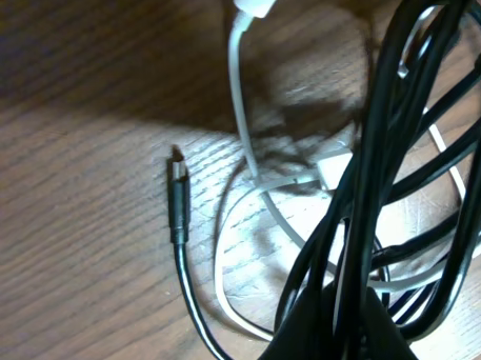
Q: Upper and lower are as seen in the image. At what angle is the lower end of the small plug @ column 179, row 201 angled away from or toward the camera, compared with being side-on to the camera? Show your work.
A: Ends: lower column 179, row 244; upper column 179, row 159
Axis, upper to lower (right, down, forward): (-0.06, 0.94, 0.35)
Result: Away by 24°.
